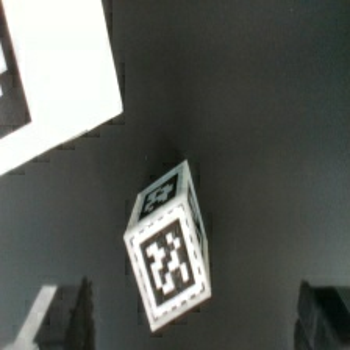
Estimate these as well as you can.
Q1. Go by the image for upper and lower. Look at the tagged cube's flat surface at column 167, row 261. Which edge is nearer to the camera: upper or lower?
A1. Upper.

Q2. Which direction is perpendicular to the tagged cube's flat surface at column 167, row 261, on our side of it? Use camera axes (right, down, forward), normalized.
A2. (-0.06, 0.30, -0.95)

